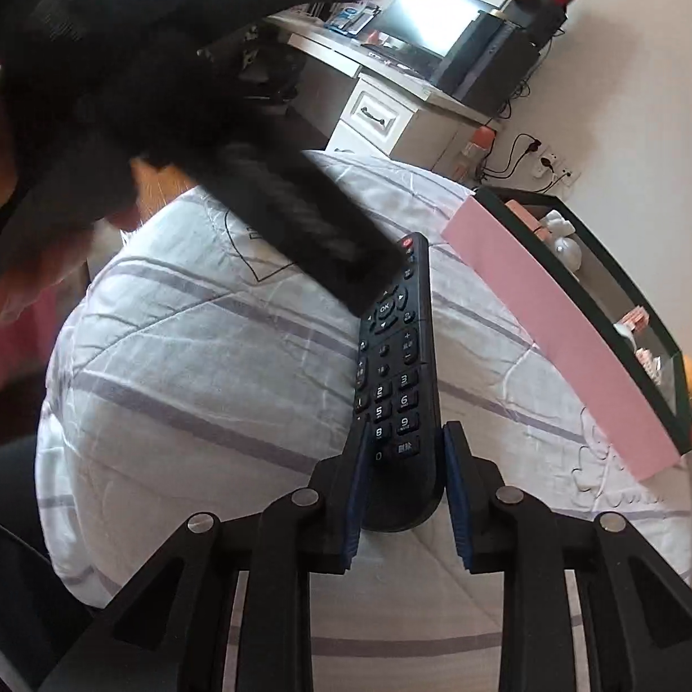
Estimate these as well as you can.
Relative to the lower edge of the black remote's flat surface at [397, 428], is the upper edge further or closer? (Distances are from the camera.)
further
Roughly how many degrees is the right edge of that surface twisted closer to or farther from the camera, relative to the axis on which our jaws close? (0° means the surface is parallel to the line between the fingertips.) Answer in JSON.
{"direction": "closer", "degrees": 40}
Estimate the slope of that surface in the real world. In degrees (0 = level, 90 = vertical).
69 deg
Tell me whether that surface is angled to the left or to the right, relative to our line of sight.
left
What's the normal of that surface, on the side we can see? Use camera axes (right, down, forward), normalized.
[-0.73, -0.49, -0.48]
